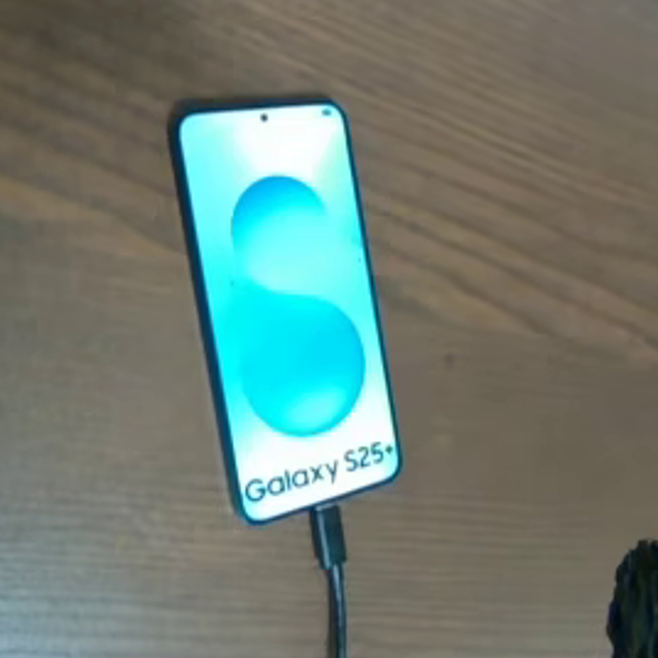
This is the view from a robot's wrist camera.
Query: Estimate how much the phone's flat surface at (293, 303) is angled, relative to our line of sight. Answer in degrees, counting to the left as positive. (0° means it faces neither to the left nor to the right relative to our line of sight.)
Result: -28
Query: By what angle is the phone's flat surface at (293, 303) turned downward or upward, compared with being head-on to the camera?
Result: 3 degrees up
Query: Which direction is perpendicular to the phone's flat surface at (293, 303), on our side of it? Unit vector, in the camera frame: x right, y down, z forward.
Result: (0.50, -0.02, -0.86)
